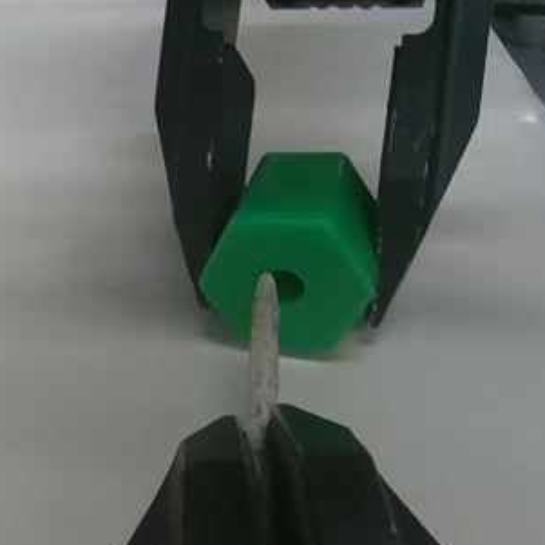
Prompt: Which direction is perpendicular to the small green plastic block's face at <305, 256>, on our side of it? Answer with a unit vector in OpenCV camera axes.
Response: x=-0.20, y=0.51, z=-0.84

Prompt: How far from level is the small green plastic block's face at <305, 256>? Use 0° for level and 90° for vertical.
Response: 84°

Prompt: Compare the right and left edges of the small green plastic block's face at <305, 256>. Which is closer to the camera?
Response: right

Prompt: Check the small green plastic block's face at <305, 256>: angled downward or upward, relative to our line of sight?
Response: down

